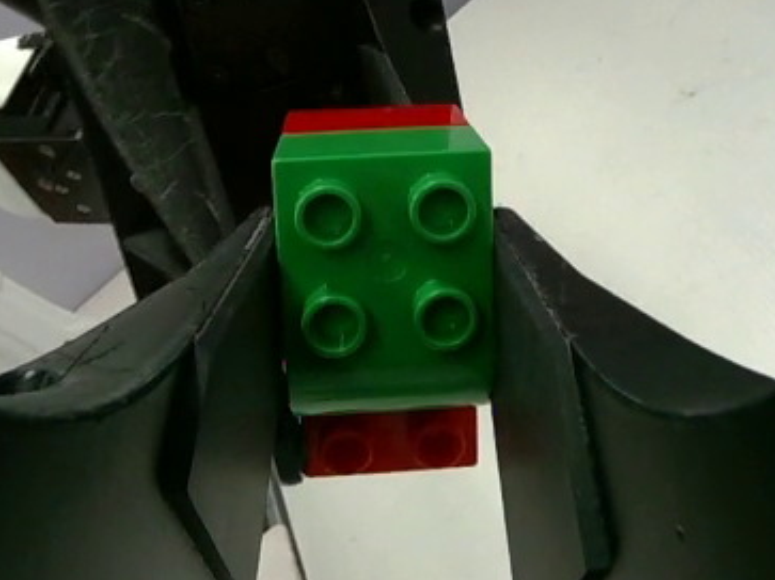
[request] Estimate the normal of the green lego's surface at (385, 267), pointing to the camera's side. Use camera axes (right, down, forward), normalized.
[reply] x=0.03, y=0.28, z=-0.96
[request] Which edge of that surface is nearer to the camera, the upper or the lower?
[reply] the upper edge
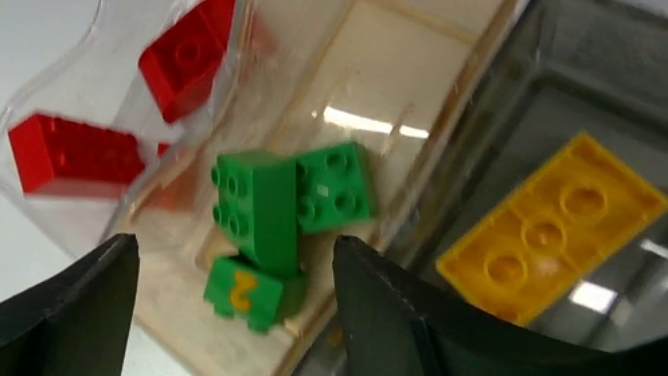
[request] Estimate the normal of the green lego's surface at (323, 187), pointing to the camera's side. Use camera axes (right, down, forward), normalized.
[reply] x=-0.19, y=-0.08, z=-0.98
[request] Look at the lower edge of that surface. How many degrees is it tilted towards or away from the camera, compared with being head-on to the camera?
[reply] towards the camera by 5°
